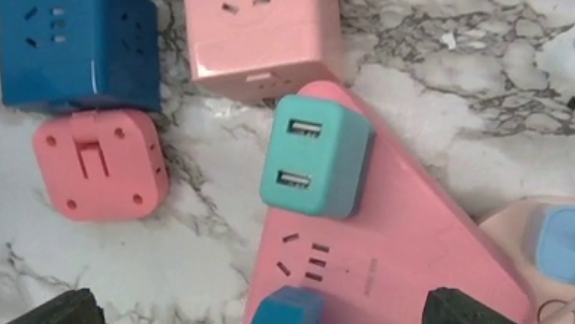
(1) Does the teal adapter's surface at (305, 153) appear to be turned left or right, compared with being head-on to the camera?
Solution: Left
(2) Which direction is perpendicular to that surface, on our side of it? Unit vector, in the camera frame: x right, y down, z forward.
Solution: x=-0.38, y=-0.09, z=-0.92
